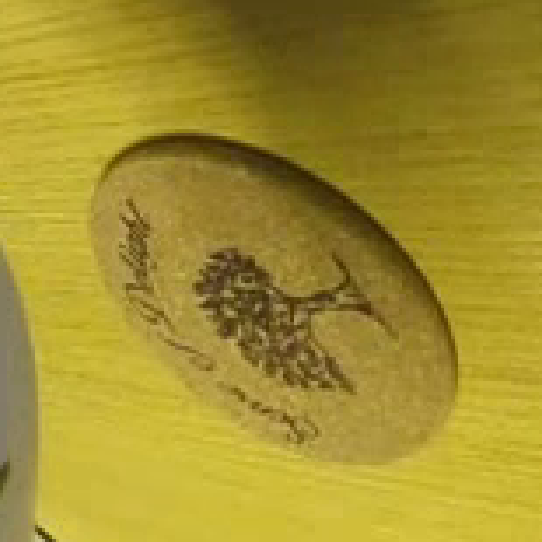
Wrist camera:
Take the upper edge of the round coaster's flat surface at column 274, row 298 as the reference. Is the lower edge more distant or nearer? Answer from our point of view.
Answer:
more distant
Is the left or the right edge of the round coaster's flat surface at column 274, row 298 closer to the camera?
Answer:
right
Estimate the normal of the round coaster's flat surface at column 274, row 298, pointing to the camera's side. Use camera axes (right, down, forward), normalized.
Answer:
x=-0.53, y=0.64, z=-0.55
